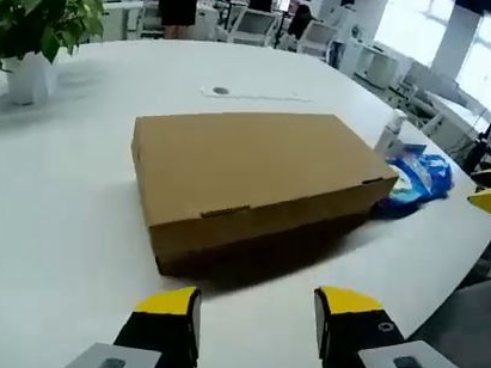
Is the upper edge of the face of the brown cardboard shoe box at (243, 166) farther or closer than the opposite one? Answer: Farther
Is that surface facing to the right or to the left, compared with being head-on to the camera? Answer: Right
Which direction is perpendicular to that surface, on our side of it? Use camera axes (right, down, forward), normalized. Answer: [0.18, -0.70, -0.69]
